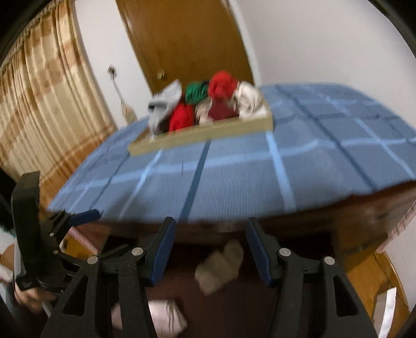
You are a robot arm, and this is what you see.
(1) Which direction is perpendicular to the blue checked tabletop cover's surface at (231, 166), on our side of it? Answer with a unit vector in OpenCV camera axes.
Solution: (-0.29, -0.77, -0.57)
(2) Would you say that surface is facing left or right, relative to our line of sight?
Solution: Left.
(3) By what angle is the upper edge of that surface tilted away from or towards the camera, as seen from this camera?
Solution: 53° away.
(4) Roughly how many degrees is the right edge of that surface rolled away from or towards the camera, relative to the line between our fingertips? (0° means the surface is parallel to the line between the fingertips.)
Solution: 17° towards.
